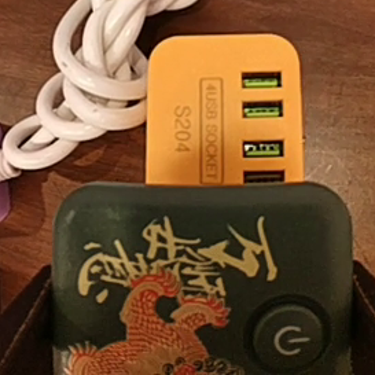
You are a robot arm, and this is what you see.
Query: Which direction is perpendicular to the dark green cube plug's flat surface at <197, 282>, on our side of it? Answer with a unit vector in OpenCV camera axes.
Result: [-0.06, -0.06, -1.00]
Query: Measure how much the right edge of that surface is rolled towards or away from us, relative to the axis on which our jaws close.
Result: 2° towards.
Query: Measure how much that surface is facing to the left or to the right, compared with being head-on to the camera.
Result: 2° left.
